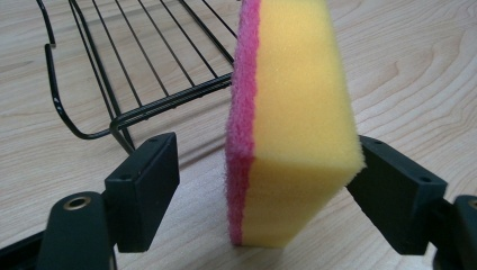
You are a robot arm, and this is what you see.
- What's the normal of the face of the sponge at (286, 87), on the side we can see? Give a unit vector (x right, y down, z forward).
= [0.06, -0.52, -0.85]
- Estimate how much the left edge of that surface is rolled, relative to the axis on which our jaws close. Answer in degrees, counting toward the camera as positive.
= 3
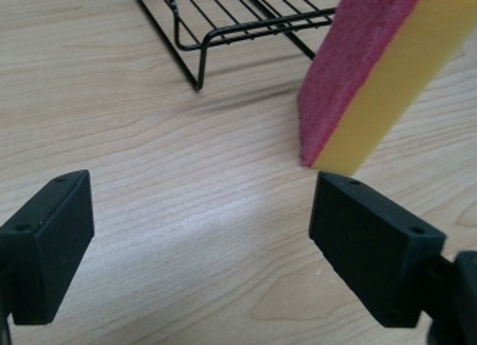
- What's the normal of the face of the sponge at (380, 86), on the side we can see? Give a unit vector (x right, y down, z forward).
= [-0.13, 0.78, -0.61]
